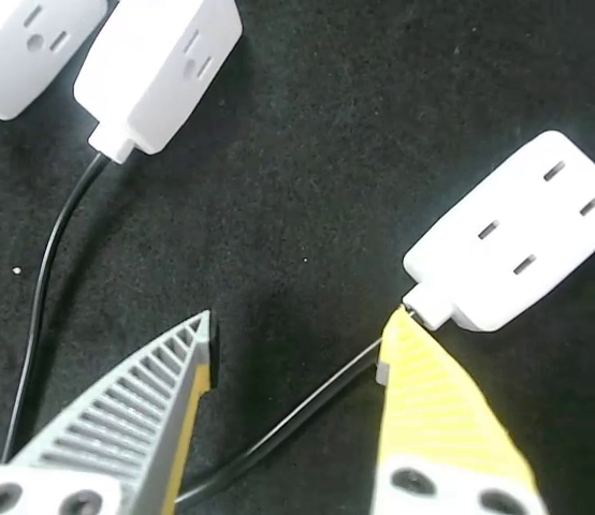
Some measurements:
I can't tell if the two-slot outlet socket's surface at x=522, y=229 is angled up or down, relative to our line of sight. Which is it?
up
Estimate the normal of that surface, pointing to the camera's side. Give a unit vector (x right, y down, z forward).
[-0.05, -0.09, -0.99]
